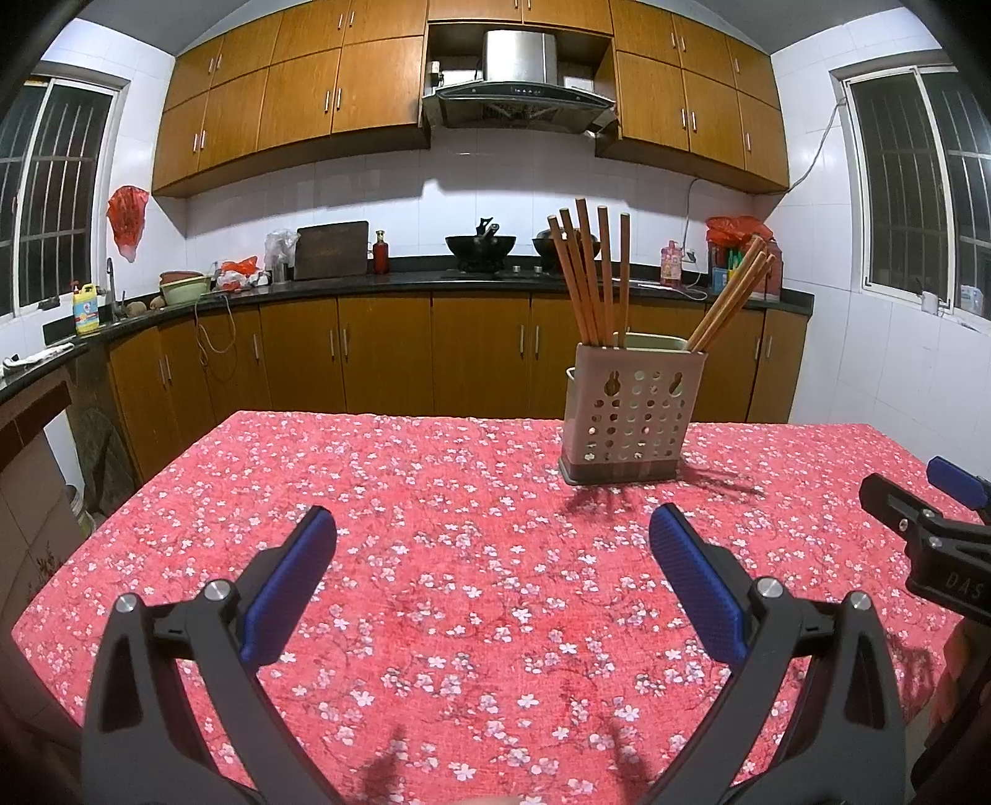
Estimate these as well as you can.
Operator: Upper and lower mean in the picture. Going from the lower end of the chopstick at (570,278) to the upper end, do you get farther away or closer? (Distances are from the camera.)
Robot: closer
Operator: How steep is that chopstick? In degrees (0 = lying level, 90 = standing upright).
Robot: 60 deg
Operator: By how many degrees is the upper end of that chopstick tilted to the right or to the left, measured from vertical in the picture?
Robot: to the left by 16 deg
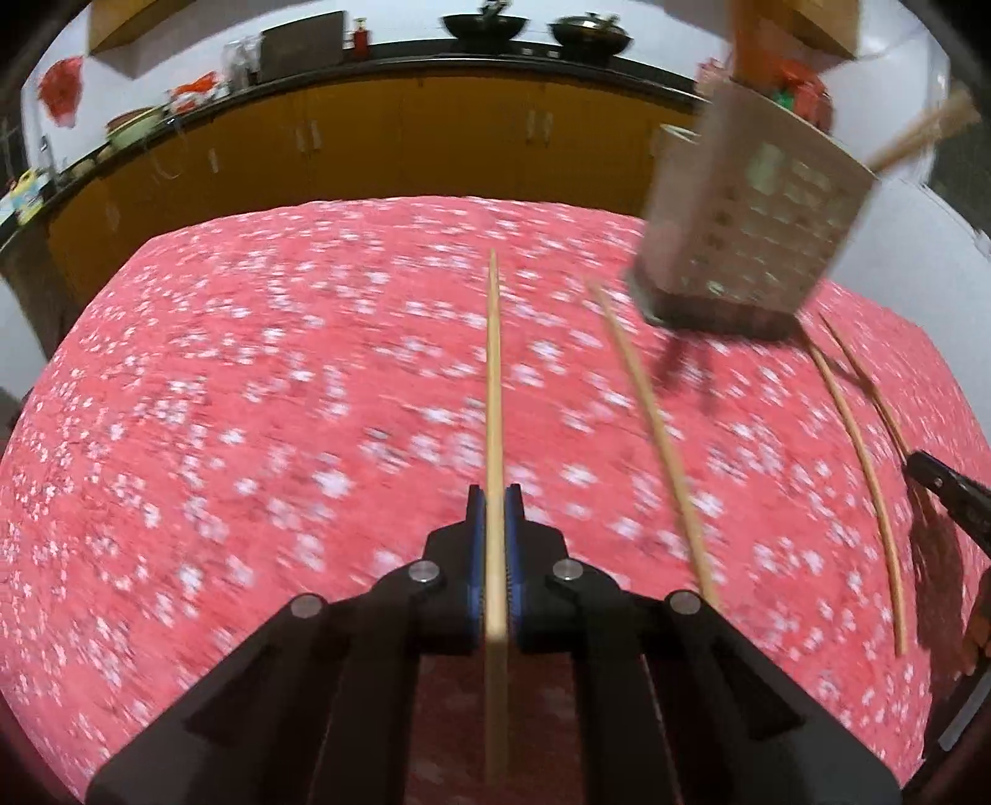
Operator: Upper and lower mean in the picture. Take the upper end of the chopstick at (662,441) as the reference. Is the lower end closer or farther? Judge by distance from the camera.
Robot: closer
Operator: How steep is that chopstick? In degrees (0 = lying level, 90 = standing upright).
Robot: 0 deg
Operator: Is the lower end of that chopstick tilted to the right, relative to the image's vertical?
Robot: yes
